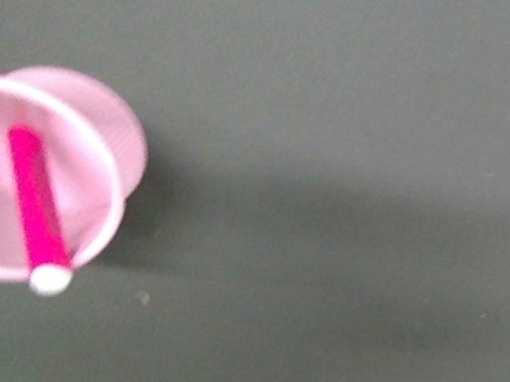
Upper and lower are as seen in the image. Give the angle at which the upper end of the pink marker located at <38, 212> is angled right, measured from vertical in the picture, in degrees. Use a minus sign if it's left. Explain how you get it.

Ends: upper <22, 126>; lower <53, 294>
Result: -10

